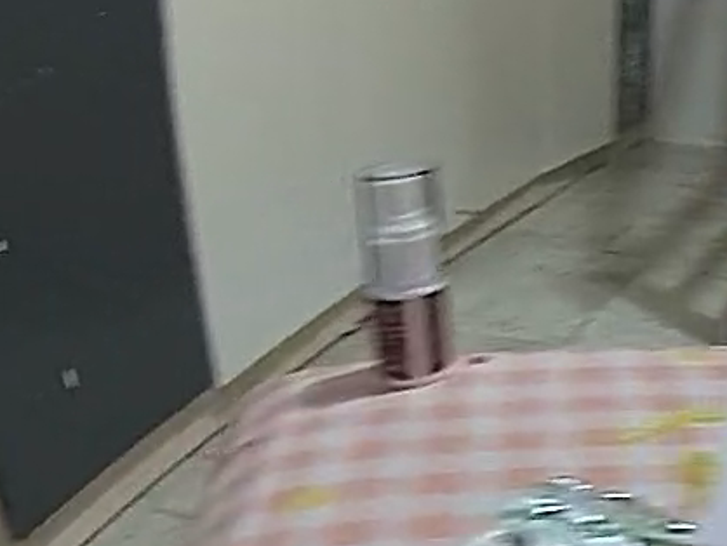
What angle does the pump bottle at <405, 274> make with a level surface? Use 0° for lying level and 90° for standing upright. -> 81 degrees.
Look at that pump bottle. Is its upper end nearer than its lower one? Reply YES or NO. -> YES
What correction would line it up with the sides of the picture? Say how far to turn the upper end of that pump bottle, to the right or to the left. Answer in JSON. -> {"turn": "right", "degrees": 4}
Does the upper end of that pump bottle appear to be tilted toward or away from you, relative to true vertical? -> Away.
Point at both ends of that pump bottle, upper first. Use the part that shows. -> <397, 167> and <414, 382>
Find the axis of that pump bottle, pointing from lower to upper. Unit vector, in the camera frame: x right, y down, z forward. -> [-0.10, -0.98, -0.14]
